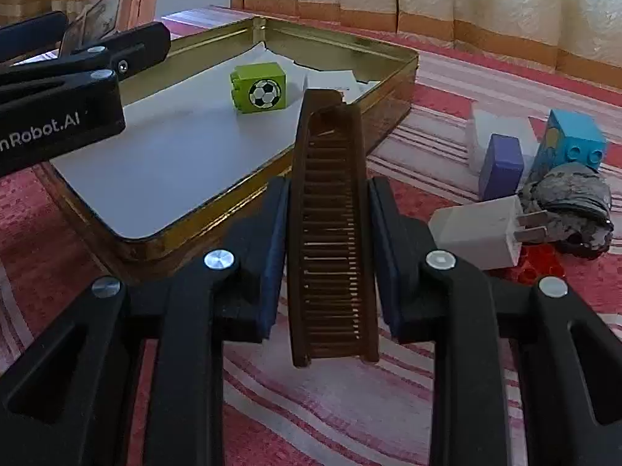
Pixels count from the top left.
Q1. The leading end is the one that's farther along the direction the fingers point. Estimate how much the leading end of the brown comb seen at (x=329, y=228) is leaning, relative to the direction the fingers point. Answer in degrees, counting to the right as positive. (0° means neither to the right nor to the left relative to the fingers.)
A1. -1

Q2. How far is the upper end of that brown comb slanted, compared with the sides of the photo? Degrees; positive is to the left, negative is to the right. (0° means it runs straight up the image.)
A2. 1

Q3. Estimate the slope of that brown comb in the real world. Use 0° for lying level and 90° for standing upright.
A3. 19°

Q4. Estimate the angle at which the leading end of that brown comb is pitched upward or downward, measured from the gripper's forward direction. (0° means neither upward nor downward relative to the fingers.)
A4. 29° upward

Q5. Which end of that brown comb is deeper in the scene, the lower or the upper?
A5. The upper end

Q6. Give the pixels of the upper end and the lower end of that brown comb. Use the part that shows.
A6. (x=327, y=89) and (x=331, y=366)

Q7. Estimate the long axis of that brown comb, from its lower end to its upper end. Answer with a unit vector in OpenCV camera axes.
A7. [0.01, -0.91, 0.42]

